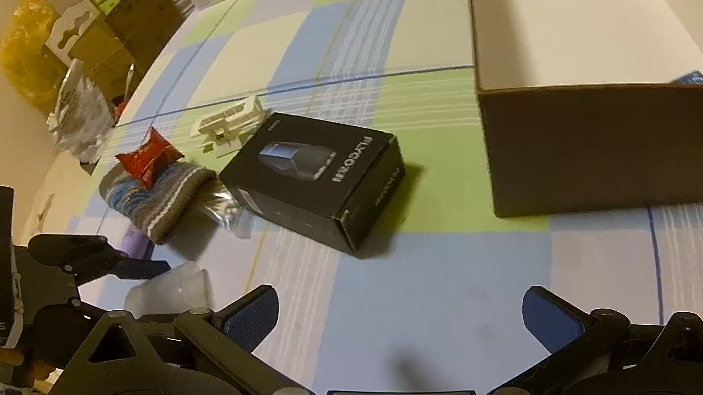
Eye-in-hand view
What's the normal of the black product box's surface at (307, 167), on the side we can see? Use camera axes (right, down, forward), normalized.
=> (-0.32, -0.58, -0.74)
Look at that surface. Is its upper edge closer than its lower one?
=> nope
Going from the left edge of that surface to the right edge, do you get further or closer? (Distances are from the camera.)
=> closer
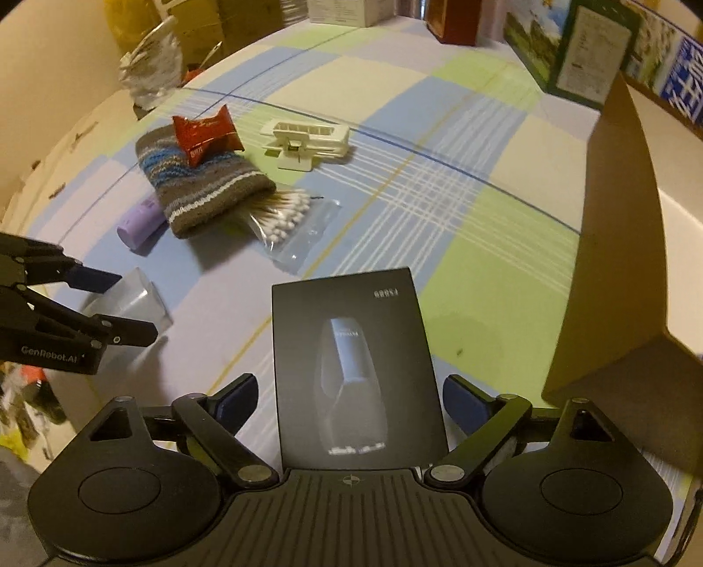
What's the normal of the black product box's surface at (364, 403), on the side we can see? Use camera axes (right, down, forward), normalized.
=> (-0.09, -0.50, -0.86)
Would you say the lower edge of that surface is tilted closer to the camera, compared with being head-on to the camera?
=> yep
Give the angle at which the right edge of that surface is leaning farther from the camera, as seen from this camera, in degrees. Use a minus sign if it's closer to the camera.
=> -3
